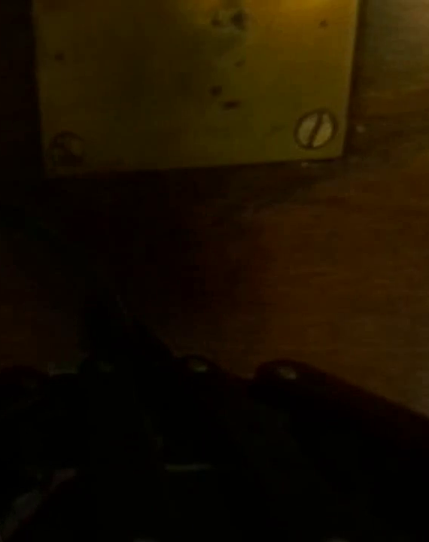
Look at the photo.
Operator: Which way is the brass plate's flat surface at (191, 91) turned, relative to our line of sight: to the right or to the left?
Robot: Right.
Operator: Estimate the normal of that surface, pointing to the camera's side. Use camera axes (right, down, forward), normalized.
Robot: (0.20, 0.37, -0.91)
